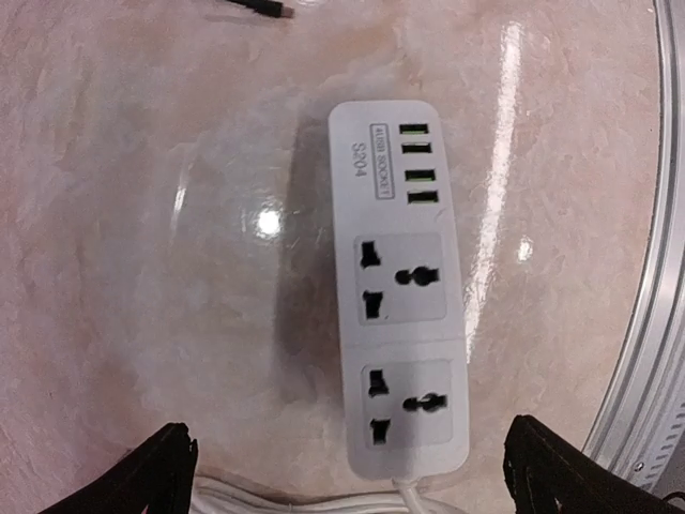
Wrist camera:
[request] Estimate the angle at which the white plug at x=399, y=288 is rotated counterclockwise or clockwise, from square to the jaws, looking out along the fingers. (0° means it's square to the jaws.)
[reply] 4 degrees counterclockwise
